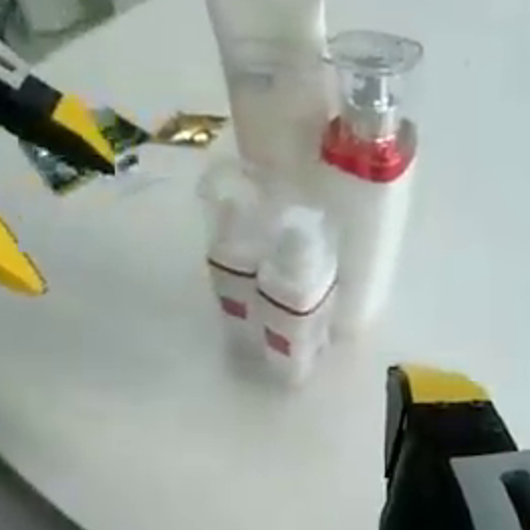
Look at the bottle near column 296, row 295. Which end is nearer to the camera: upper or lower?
Upper.
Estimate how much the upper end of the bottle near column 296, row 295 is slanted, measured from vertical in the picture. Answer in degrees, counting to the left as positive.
-5
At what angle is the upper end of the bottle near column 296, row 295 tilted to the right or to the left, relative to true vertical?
2 degrees right.
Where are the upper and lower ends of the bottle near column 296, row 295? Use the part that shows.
column 302, row 206 and column 286, row 383
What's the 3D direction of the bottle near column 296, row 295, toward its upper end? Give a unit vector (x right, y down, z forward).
[0.00, -0.76, -0.65]
